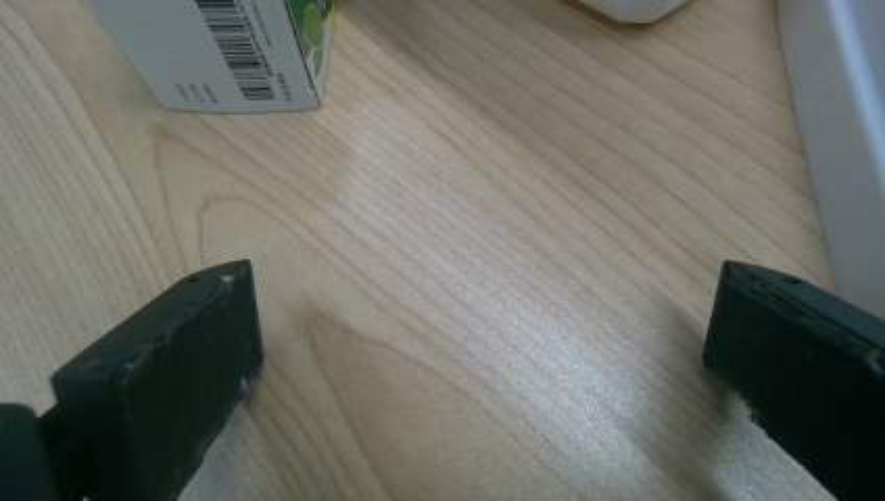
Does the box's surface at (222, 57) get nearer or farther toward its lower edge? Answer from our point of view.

Farther

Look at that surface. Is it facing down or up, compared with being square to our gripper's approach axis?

Down

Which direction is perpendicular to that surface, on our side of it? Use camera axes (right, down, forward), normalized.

[0.02, 0.89, -0.45]

